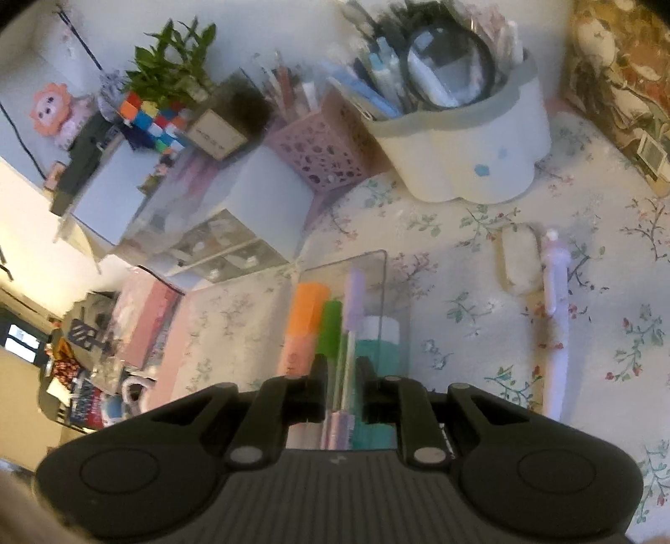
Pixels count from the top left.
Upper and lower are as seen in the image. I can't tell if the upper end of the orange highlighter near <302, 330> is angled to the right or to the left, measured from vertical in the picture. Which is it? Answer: Right.
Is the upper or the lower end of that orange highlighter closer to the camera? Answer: Lower.
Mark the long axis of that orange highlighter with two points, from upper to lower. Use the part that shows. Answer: <314, 282> and <292, 378>
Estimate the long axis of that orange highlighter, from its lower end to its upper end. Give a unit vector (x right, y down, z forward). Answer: (0.17, -0.84, 0.52)
